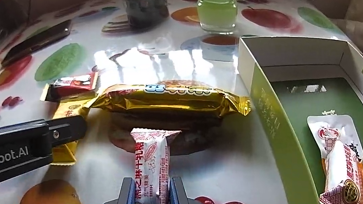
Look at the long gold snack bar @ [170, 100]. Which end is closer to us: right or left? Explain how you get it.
Ends: left [90, 96]; right [250, 107]
Axis, right to left (right, down, forward): [-0.98, -0.07, 0.17]
Result: the right end
